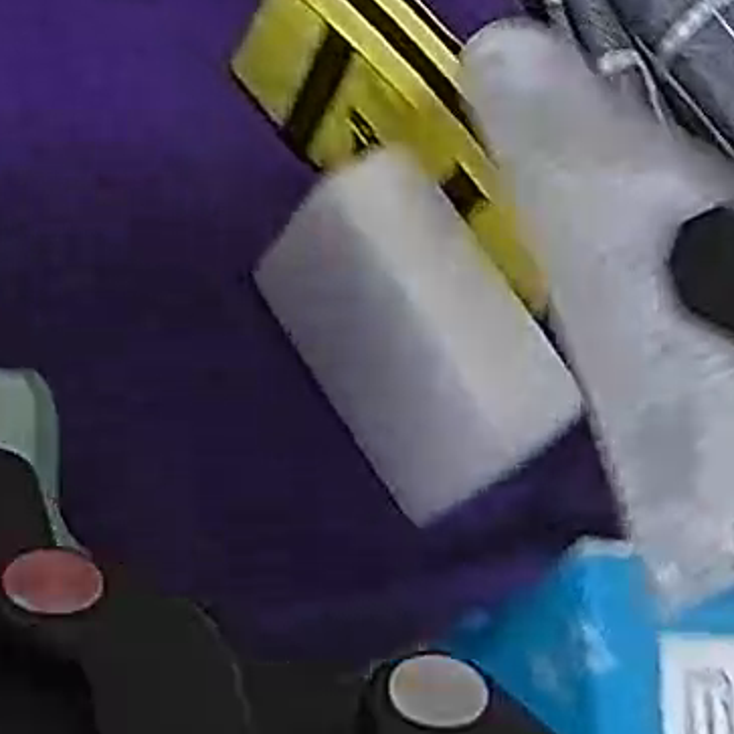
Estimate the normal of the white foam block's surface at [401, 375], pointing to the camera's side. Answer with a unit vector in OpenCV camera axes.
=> x=-0.62, y=0.40, z=-0.68
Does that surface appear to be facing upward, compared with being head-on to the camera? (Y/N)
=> N
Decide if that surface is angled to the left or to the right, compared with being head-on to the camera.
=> To the left
